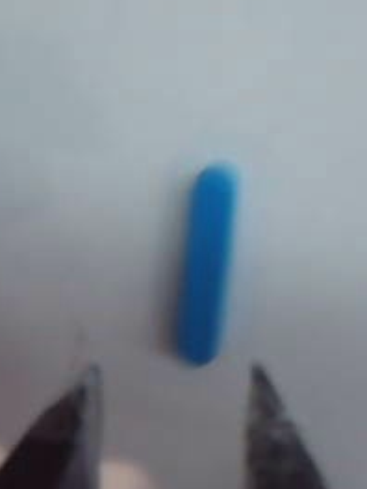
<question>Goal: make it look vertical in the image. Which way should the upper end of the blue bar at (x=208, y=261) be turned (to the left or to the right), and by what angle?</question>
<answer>Turn it left by 7°</answer>
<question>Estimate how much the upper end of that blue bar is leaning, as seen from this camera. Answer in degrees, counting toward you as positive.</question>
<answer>22</answer>
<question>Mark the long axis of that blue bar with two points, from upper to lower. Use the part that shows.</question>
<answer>(x=220, y=164) and (x=195, y=364)</answer>
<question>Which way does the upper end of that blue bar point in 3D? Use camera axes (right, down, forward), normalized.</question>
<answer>[0.11, -0.93, -0.35]</answer>
